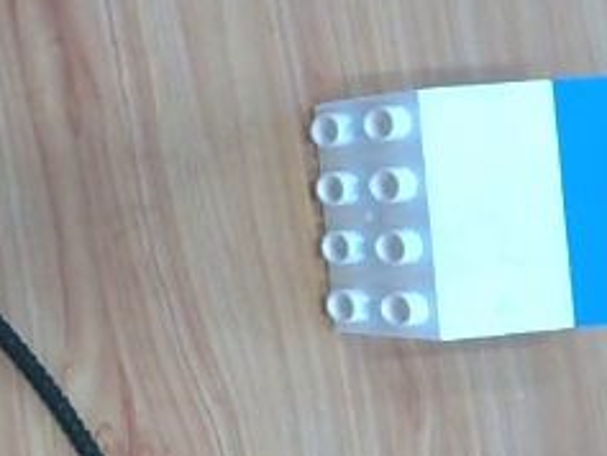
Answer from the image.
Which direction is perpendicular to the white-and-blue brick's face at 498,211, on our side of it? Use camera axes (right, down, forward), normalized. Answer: x=0.68, y=-0.02, z=-0.74
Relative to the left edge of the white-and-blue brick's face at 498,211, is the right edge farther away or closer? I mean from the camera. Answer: Farther away
